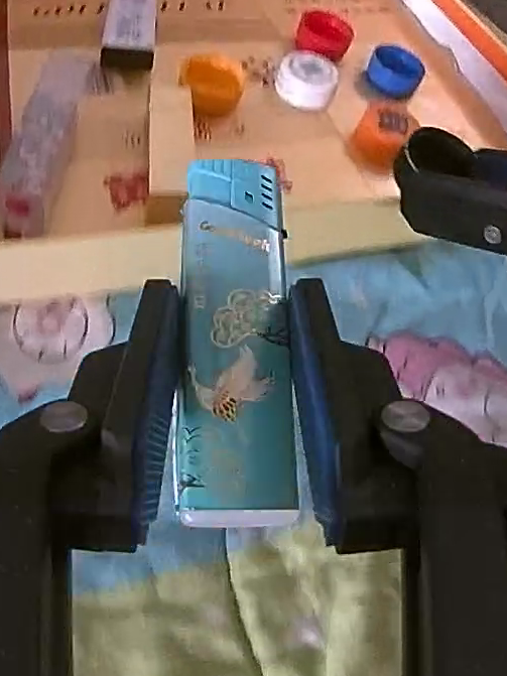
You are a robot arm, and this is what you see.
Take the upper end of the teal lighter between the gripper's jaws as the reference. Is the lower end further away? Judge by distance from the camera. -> Nope.
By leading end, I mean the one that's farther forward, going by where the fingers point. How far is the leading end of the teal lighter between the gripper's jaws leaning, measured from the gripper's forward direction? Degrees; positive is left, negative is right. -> -1
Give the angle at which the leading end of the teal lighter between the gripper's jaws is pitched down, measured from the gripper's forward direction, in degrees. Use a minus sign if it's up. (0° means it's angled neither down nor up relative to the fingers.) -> -35
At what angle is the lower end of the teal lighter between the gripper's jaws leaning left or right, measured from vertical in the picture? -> 0 deg.
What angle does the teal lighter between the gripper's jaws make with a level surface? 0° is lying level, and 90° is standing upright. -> 8 deg.
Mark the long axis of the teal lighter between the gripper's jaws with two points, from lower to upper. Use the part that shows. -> (x=235, y=527) and (x=238, y=161)
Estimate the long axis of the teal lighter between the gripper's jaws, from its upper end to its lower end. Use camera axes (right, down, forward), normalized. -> (0.01, 0.93, -0.37)
